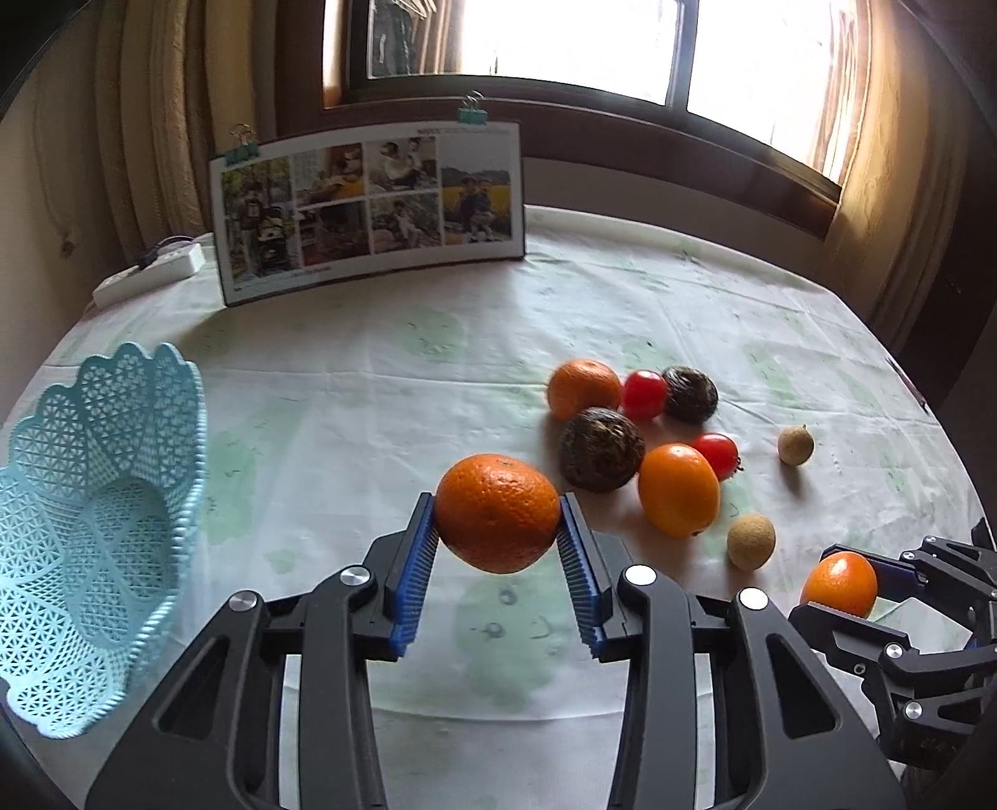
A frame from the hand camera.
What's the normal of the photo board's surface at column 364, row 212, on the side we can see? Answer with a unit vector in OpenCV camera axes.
(0.35, 0.43, -0.83)

